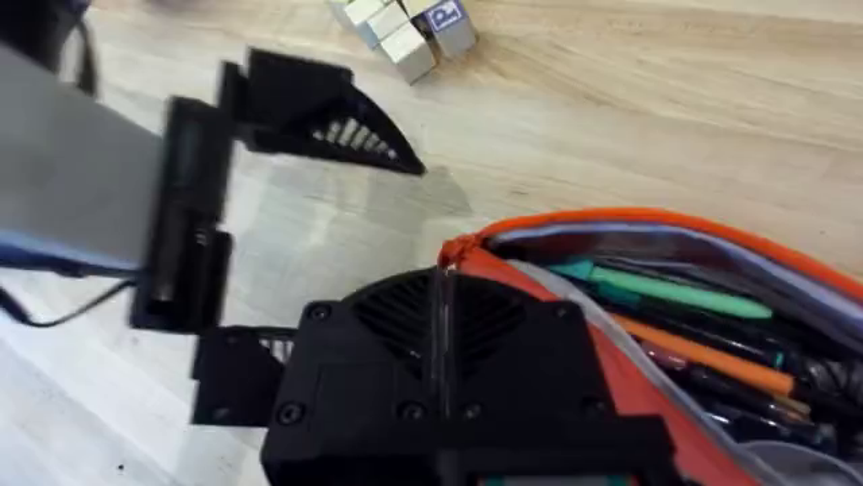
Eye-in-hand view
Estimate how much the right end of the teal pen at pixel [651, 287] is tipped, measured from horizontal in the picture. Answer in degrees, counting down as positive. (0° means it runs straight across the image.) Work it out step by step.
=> Ends: right [771, 315]; left [550, 262]
Result: 13
